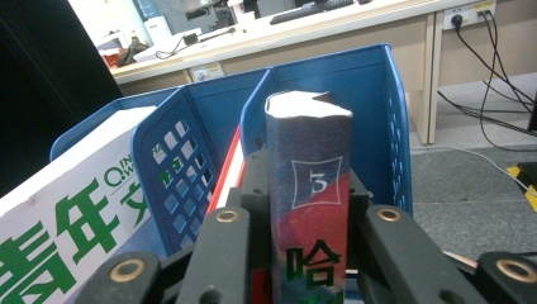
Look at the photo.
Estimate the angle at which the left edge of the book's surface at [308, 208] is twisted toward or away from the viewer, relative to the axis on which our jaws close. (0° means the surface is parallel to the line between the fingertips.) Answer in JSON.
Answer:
{"direction": "toward", "degrees": 3}
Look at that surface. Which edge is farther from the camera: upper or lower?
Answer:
lower
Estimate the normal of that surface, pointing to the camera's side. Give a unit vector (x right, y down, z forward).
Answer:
x=0.05, y=0.25, z=-0.97
